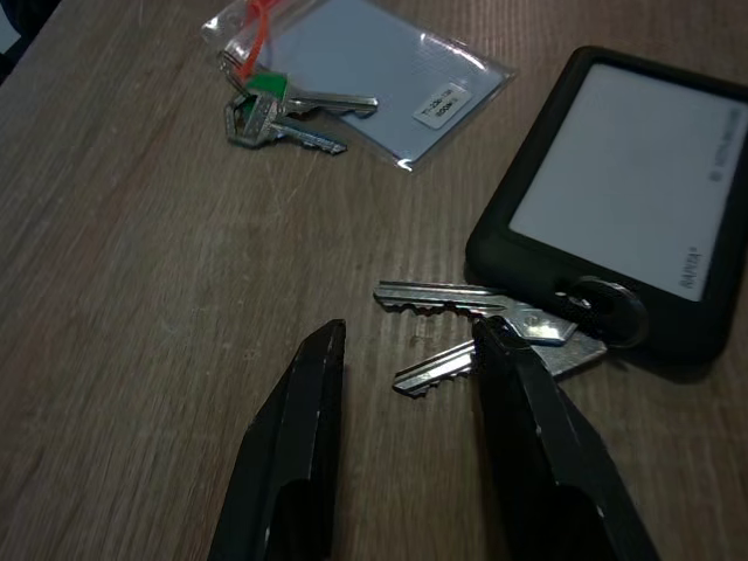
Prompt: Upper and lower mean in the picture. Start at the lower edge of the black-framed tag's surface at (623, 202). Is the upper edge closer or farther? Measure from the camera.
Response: farther

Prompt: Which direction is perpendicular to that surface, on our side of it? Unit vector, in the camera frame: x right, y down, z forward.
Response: (-0.10, -0.49, -0.87)

